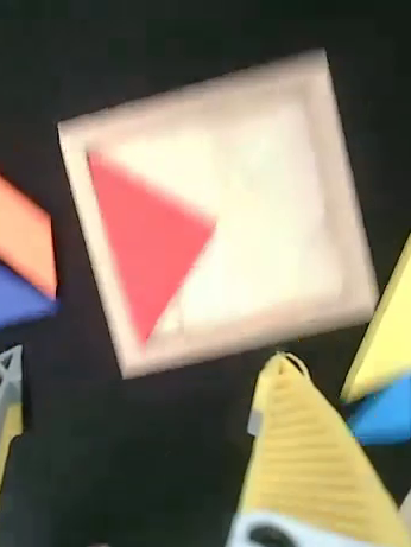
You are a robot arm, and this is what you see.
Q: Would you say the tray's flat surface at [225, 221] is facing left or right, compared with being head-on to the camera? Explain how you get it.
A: Normal (right, down, forward): (0.25, 0.12, -0.96)
Result: Right
